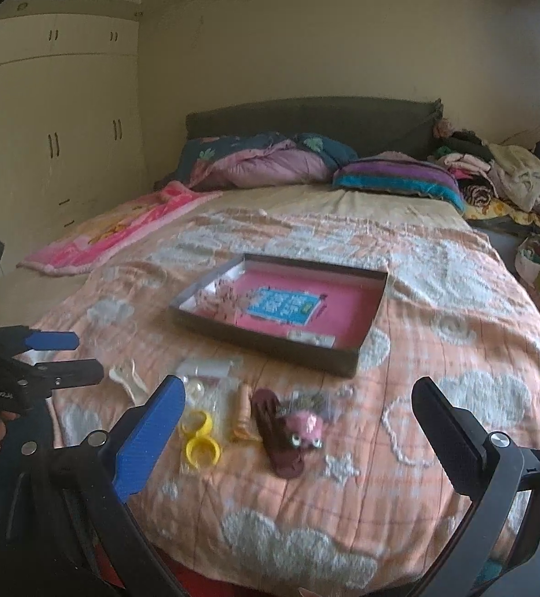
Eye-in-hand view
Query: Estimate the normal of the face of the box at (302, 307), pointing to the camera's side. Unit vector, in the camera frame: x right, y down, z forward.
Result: [-0.09, -0.86, -0.50]
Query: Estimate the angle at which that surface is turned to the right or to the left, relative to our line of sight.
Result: 4° left
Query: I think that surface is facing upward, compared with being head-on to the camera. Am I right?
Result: yes
